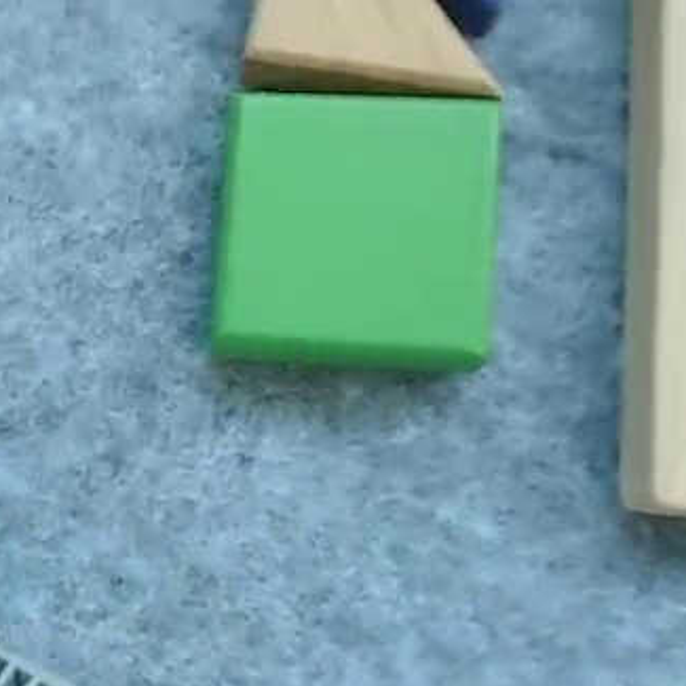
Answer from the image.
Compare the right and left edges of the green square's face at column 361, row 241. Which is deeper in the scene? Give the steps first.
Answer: Normal (right, down, forward): x=0.19, y=-0.26, z=-0.95
Result: right
